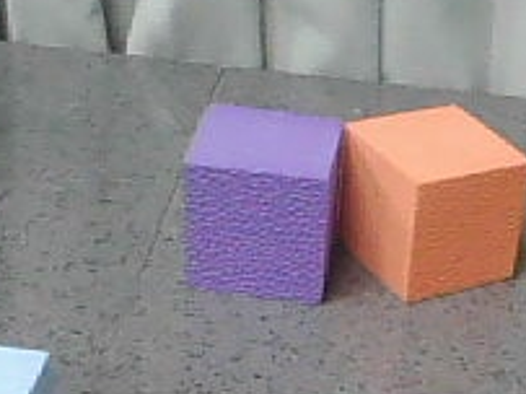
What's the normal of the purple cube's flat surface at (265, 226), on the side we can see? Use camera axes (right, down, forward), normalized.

[-0.19, 0.45, -0.87]

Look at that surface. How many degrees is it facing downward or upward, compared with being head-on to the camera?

Downward by 29 degrees

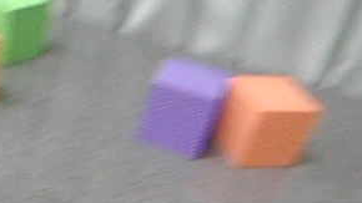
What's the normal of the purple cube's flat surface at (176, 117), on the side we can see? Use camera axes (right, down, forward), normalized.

[-0.23, 0.37, -0.90]

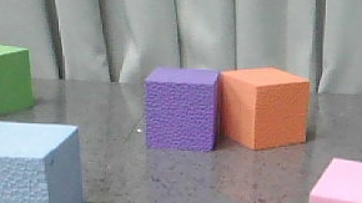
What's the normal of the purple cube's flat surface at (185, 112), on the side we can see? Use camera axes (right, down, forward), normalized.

[-0.18, 0.25, -0.95]

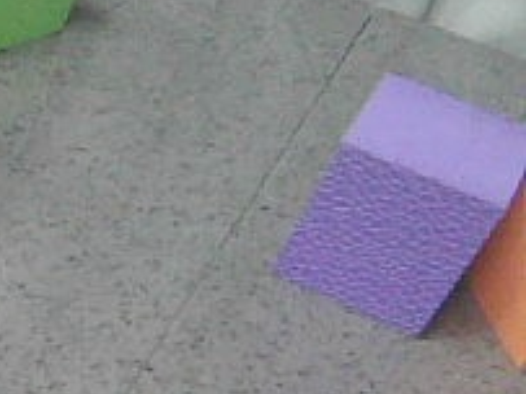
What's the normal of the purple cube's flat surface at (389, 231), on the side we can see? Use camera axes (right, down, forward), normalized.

[-0.29, 0.42, -0.86]

